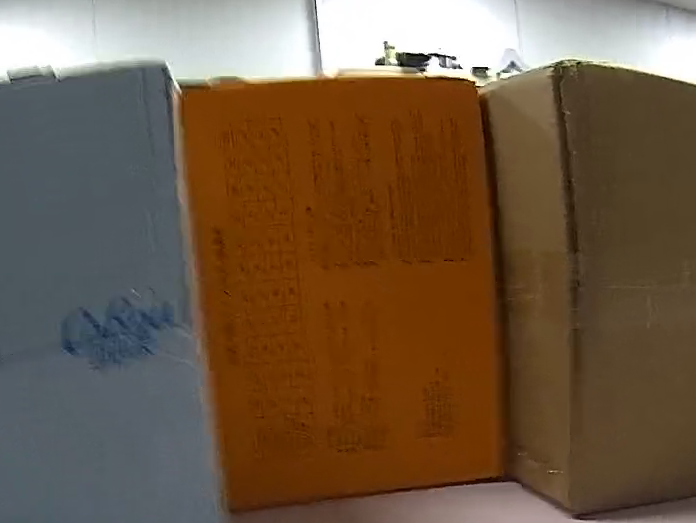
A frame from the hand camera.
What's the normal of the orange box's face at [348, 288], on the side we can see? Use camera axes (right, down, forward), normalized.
(0.18, -0.02, -0.98)
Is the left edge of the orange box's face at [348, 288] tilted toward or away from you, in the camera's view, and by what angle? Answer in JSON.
{"direction": "toward", "degrees": 11}
